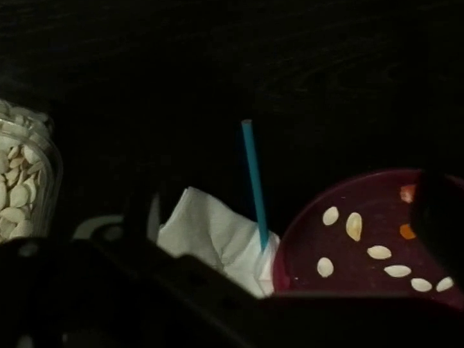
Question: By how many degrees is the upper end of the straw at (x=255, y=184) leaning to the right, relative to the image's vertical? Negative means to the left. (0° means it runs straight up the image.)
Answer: -9

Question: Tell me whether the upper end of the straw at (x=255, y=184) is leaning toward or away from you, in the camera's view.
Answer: toward

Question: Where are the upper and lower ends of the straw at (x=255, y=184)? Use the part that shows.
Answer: (x=245, y=119) and (x=266, y=250)

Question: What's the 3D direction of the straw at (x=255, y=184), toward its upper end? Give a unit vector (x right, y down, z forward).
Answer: (-0.15, -0.87, -0.47)

